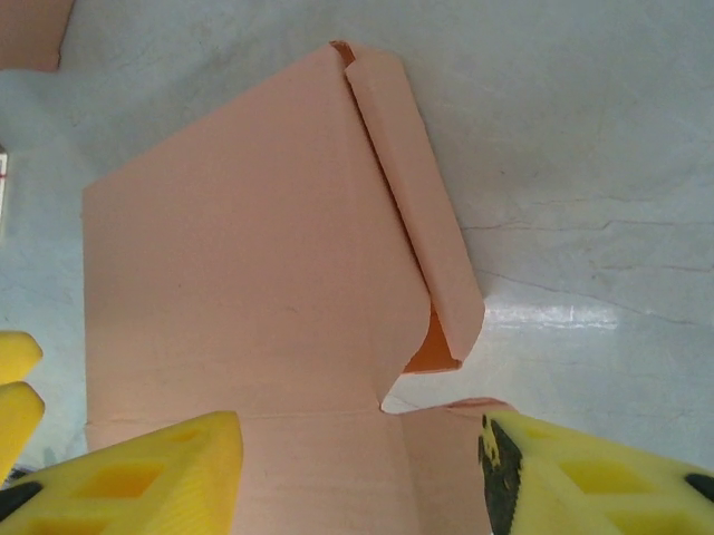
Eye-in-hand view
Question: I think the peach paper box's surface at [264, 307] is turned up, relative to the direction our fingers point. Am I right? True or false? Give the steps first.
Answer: Normal (right, down, forward): (-0.53, -0.05, -0.85)
Fingers: (-0.01, -0.44, 0.90)
Result: true

